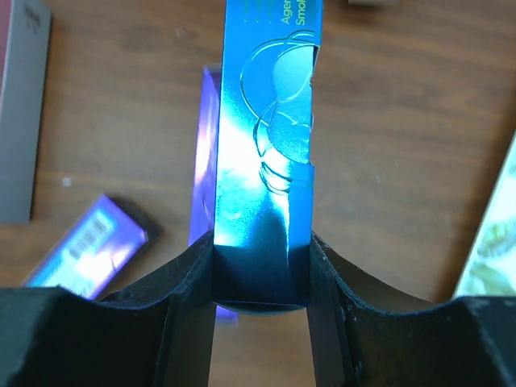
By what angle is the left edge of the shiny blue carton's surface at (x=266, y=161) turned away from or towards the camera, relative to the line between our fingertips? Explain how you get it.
Normal (right, down, forward): [-0.01, -0.07, -1.00]
Line between the fingertips: [1.00, 0.00, -0.02]
Result: Towards by 1°

